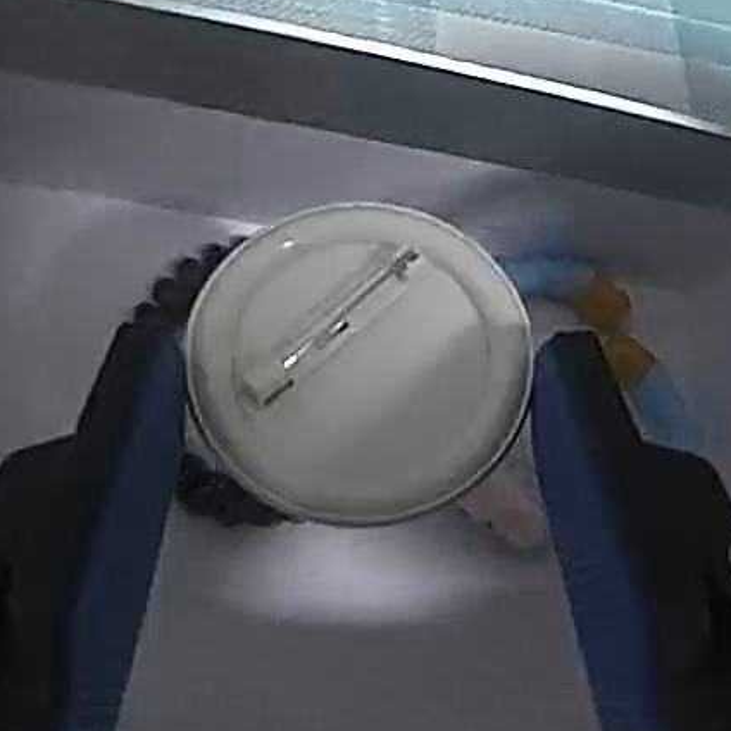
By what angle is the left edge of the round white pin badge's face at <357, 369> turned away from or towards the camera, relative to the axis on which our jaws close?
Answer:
2° away
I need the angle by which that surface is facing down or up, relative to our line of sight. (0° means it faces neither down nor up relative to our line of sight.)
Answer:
13° up
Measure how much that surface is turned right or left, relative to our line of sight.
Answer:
0°
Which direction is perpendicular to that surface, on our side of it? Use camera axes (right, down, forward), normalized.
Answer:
(0.00, -0.23, -0.97)
